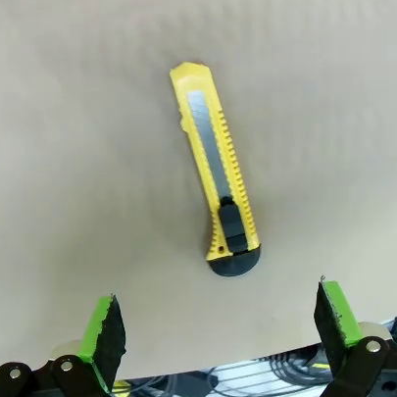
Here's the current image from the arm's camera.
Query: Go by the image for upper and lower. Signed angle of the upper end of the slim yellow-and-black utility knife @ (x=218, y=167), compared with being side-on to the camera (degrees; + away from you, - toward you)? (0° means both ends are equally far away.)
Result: -18
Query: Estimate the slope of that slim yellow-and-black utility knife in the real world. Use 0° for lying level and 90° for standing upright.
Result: 3 degrees
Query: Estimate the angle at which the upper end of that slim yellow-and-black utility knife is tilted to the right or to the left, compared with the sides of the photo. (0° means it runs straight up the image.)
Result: 15 degrees to the left
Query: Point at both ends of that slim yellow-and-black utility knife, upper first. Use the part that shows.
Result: (x=188, y=61) and (x=245, y=273)
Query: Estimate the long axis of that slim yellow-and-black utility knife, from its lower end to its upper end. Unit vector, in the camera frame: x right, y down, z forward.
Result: [-0.26, -0.90, -0.35]
